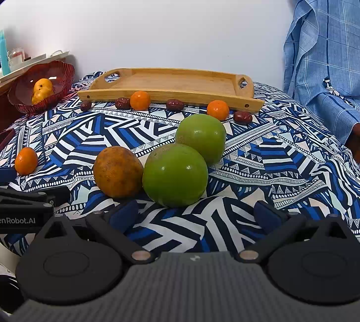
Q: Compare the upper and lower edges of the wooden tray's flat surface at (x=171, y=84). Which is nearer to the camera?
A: lower
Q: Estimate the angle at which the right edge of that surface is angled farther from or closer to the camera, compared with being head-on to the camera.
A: farther by 5 deg
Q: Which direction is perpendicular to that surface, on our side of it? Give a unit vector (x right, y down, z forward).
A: [0.02, -0.80, -0.60]
